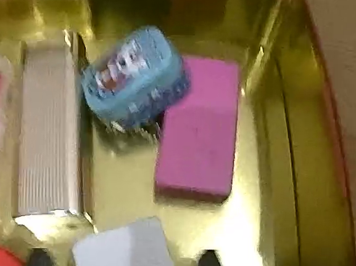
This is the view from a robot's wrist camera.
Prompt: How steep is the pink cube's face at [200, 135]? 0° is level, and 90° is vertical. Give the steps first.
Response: Normal (right, down, forward): [0.06, -0.35, -0.94]
Up: [0.05, -0.40, -0.92]
Result: 3 deg

